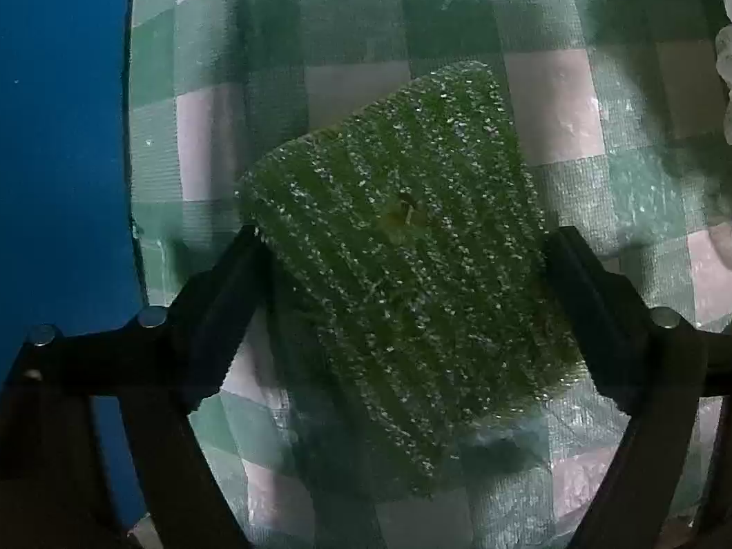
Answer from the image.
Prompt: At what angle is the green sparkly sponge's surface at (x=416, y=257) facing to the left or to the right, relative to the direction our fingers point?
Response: 5° right.

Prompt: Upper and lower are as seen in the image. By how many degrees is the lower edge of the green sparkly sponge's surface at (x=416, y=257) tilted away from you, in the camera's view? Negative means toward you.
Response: 11

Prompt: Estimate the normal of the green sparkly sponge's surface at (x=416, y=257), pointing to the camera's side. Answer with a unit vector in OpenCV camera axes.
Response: [0.00, 0.24, -0.97]

